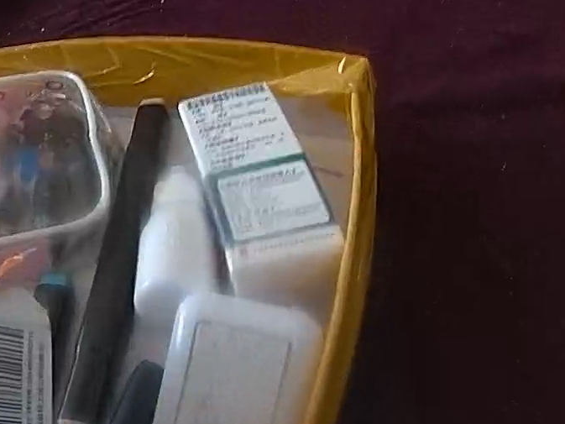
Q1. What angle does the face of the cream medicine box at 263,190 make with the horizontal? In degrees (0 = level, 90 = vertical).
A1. 4 deg

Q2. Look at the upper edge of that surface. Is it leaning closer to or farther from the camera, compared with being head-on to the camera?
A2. farther

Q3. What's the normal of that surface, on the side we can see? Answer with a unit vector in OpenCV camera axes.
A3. [-0.06, -0.61, -0.79]

